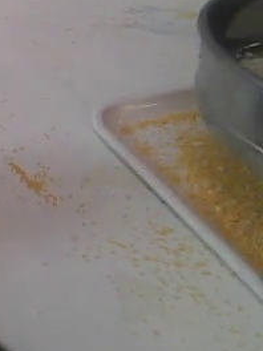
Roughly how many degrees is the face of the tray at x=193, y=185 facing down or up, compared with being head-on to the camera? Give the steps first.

Normal (right, down, forward): (0.19, -0.79, -0.58)
Result: up by 54 deg

